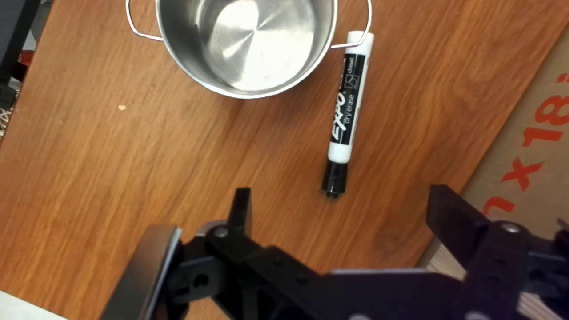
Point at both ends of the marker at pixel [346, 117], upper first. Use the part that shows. [361, 30] and [331, 198]
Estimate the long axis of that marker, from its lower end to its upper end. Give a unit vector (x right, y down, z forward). (0.13, -0.96, -0.25)
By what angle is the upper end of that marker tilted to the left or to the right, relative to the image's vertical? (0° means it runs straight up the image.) to the right by 10°
